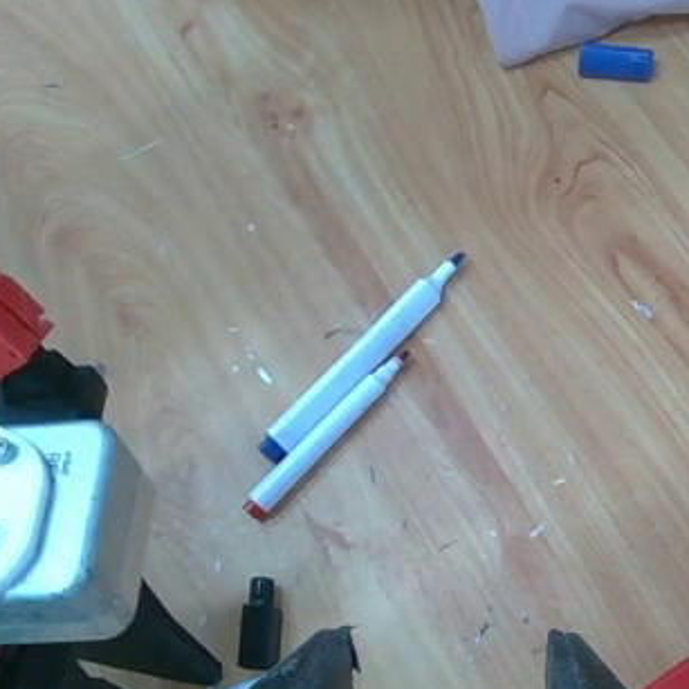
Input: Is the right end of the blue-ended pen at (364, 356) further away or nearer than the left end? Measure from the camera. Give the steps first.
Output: Ends: right (465, 256); left (264, 455)
Axis, left to right (right, down, forward): x=0.71, y=-0.69, z=0.17
Result: Further away
